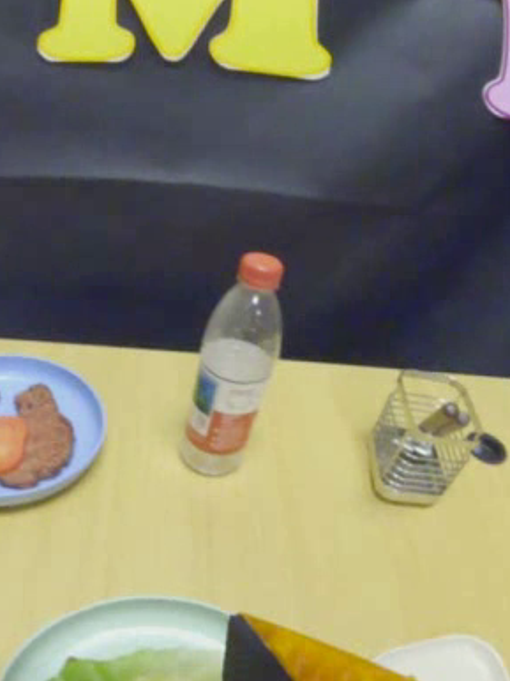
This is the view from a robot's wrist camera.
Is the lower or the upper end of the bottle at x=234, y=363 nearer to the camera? the upper end
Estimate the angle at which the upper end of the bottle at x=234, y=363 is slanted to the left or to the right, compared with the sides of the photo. 16 degrees to the right
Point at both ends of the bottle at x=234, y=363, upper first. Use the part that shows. x=264, y=253 and x=201, y=473
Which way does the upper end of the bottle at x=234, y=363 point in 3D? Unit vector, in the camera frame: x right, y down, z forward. x=0.23, y=-0.88, z=-0.42
